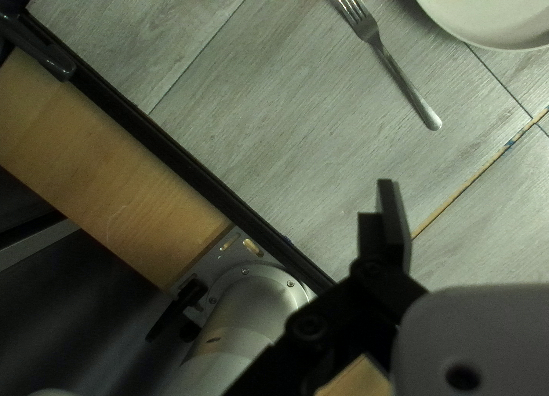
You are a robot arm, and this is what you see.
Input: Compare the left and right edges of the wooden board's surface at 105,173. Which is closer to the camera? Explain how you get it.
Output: Normal (right, down, forward): x=-0.17, y=0.25, z=-0.95
Result: right
